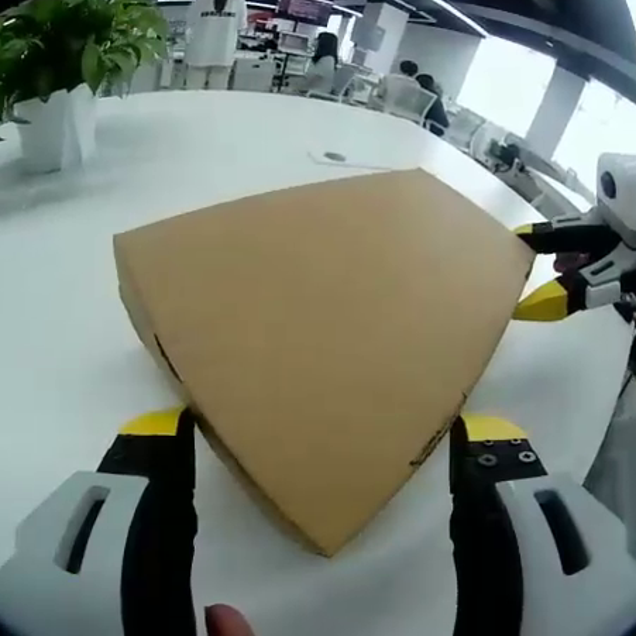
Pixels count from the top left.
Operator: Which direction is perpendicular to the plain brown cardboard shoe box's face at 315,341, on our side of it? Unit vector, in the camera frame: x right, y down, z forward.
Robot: x=0.25, y=-0.59, z=-0.77
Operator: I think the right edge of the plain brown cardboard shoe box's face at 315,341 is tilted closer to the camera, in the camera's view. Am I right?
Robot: Nope
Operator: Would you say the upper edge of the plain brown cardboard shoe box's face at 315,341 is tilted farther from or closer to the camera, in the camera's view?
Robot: Farther
